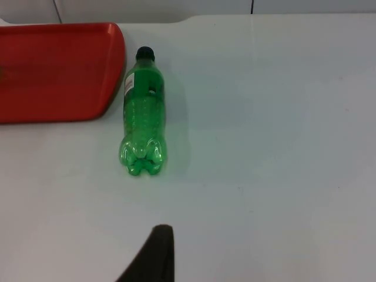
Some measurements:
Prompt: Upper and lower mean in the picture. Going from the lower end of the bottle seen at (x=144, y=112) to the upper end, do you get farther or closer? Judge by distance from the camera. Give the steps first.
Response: Ends: upper (x=146, y=46); lower (x=142, y=175)
Axis, lower to upper (right, down, forward): (-0.04, -0.83, 0.56)
Result: farther

